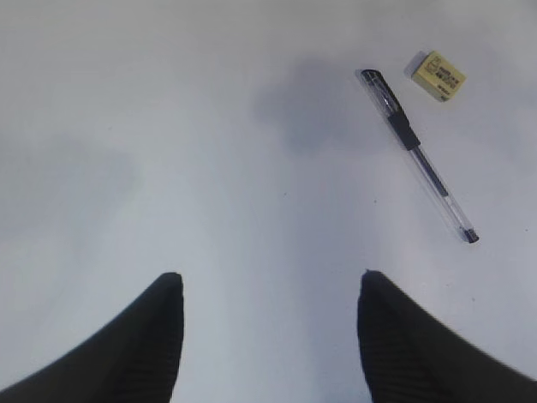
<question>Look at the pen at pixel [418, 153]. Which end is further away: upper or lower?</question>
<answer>Lower.</answer>
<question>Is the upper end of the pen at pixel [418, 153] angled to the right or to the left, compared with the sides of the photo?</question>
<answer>Left.</answer>
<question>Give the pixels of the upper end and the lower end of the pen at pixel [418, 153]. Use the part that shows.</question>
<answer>[365, 68] and [474, 242]</answer>
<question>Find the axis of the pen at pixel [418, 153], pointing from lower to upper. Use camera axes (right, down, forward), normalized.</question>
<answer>x=-0.55, y=-0.83, z=-0.11</answer>
